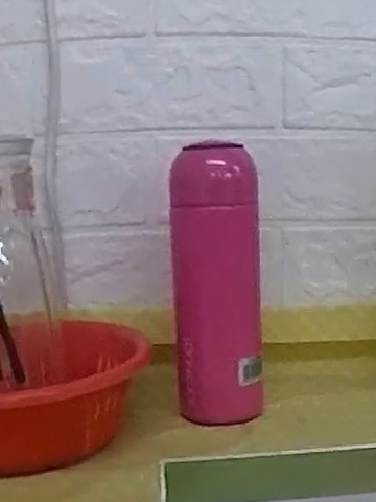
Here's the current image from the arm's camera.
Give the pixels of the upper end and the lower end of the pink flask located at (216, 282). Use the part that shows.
(209, 140) and (225, 425)
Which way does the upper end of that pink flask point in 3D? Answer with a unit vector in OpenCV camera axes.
(-0.07, -0.99, -0.11)
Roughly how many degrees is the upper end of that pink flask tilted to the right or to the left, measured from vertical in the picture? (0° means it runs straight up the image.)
3° left
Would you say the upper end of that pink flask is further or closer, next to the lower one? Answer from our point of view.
Closer
